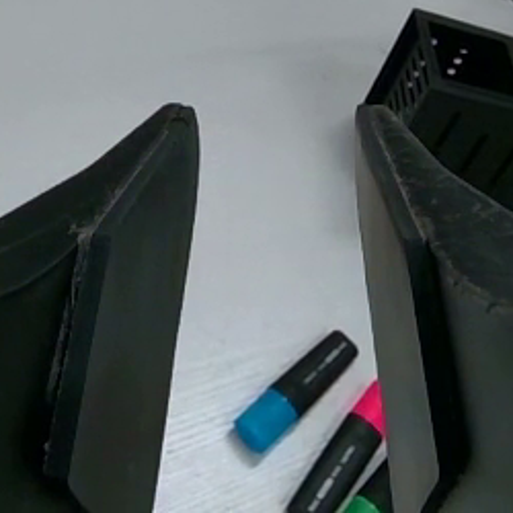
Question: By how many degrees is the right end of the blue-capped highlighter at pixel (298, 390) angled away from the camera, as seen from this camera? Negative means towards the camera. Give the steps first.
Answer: Ends: right (349, 340); left (243, 442)
Axis, left to right (right, down, forward): x=0.65, y=-0.45, z=0.61
Result: 35

